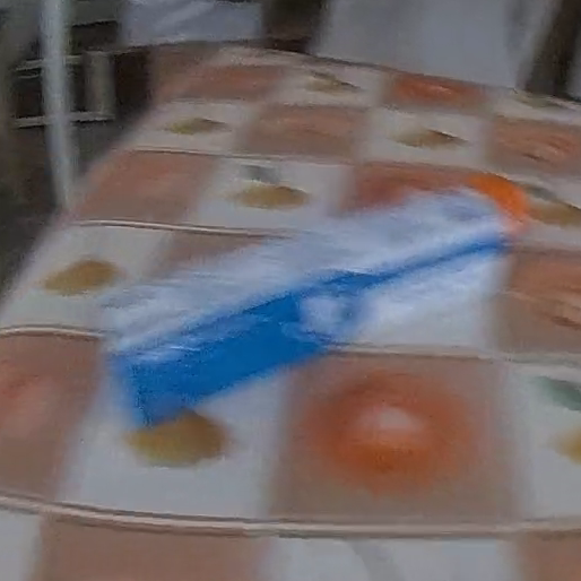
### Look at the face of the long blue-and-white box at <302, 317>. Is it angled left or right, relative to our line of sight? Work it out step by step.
Normal (right, down, forward): [0.40, 0.57, -0.72]
Result: right

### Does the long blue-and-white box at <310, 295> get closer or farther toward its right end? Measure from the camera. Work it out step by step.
Ends: right <519, 218>; left <113, 388>
Axis, left to right (right, down, forward): [0.90, -0.33, 0.28]
Result: farther

